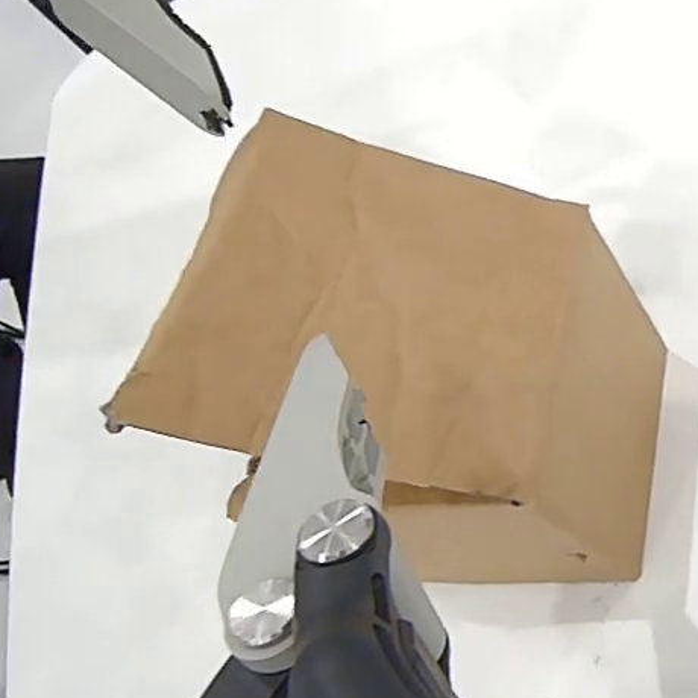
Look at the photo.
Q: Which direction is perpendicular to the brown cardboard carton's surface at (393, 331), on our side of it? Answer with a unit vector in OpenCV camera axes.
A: x=-0.08, y=-0.41, z=-0.91
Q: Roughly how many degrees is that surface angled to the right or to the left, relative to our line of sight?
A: 2° left
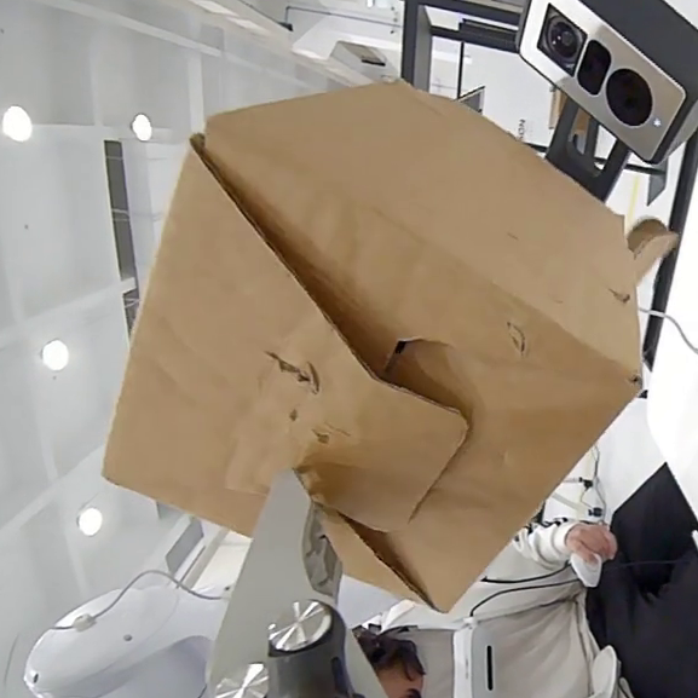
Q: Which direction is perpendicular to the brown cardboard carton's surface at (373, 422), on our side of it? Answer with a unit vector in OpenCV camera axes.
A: x=-0.37, y=0.49, z=-0.79
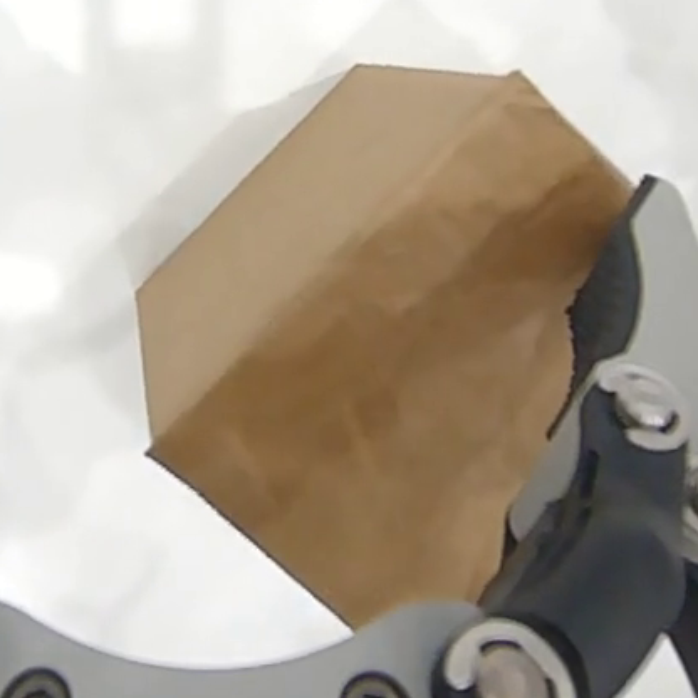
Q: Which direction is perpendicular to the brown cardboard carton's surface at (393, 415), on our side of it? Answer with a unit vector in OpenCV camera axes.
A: x=0.26, y=0.33, z=-0.91
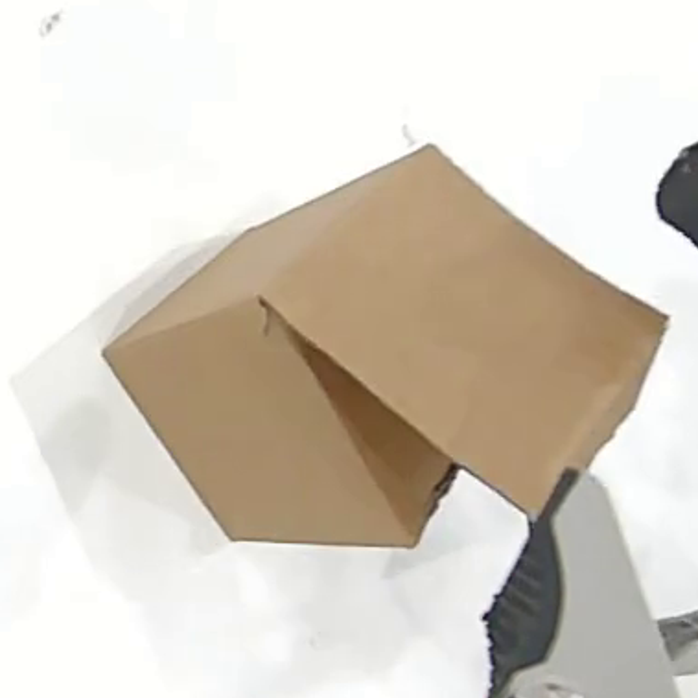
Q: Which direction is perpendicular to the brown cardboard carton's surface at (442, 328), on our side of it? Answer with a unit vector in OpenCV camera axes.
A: x=0.40, y=-0.56, z=-0.73
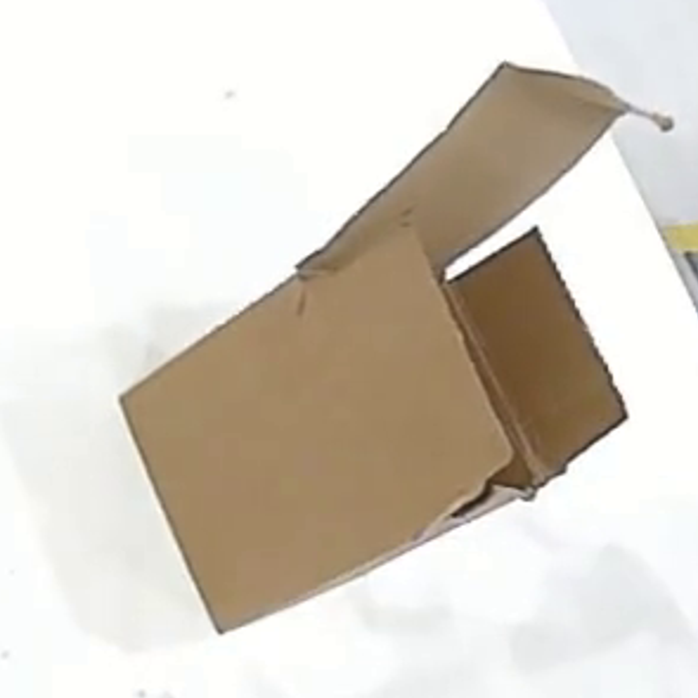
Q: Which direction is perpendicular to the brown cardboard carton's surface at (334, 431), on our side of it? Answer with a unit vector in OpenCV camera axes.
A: x=-0.48, y=-0.01, z=-0.88
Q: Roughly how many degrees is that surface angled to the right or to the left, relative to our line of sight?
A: 30° left
